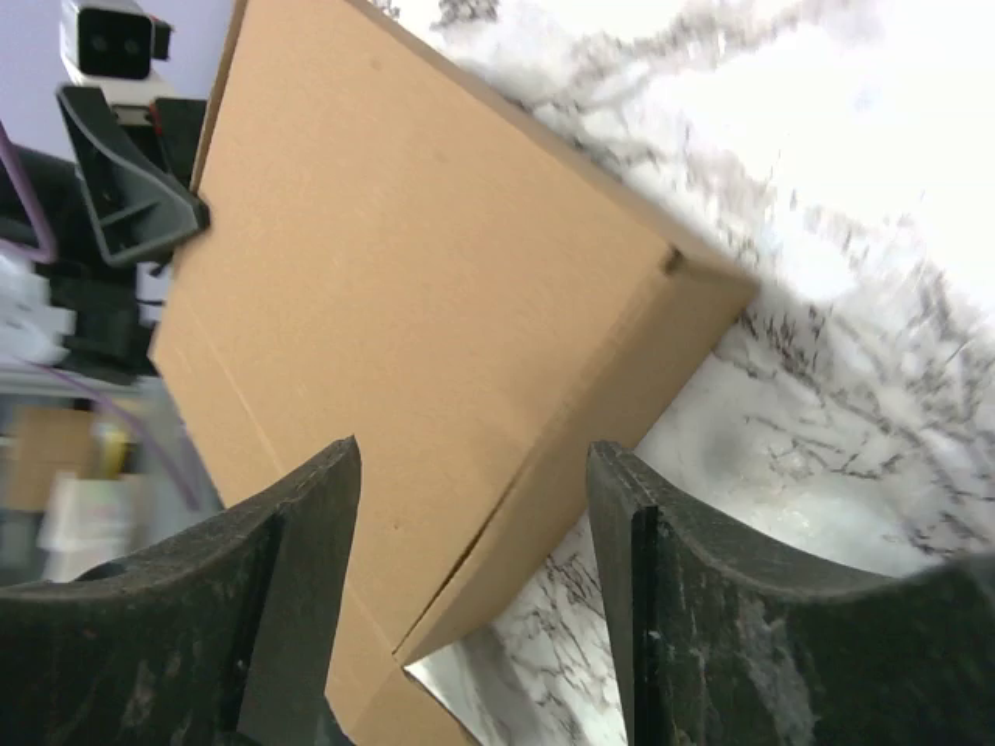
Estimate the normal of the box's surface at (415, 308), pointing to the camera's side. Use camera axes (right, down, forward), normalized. x=-0.66, y=0.04, z=-0.75
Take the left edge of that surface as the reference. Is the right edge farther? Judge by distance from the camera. No.
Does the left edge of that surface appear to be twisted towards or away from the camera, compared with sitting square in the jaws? Away.
